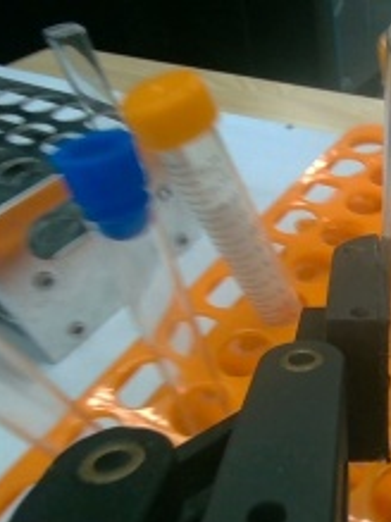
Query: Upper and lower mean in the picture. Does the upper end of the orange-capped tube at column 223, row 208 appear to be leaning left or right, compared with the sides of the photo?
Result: Left.
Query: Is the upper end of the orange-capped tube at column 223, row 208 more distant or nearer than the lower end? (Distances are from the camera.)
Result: Nearer.
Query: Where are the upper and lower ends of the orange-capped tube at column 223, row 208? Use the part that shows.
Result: column 151, row 77 and column 287, row 324
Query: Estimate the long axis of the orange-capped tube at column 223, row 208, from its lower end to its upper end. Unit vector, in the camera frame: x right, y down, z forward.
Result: (-0.42, -0.66, -0.62)
